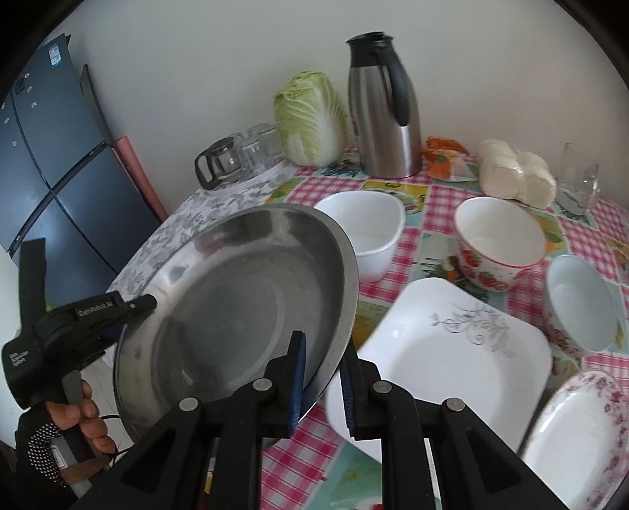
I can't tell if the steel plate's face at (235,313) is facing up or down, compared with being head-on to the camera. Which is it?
up
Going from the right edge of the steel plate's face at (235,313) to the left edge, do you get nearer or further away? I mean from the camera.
further away
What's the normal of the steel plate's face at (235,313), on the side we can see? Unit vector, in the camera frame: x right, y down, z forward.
(-0.33, -0.58, -0.74)
